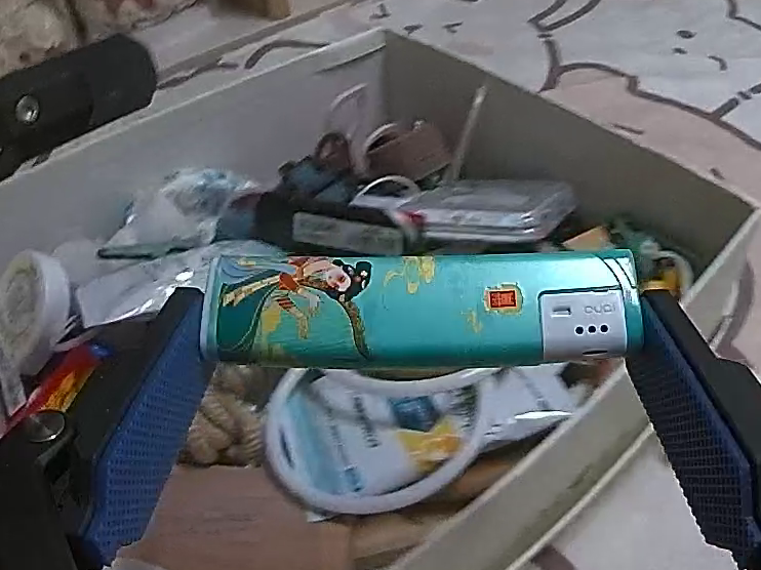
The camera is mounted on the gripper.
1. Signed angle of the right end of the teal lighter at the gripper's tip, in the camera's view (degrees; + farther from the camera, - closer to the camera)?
0
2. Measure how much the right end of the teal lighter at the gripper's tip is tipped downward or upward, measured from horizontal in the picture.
1 degree upward
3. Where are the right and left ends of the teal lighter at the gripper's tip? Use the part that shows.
(640, 302) and (202, 309)
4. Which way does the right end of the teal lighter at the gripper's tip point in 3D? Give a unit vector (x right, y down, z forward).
[1.00, -0.01, -0.07]
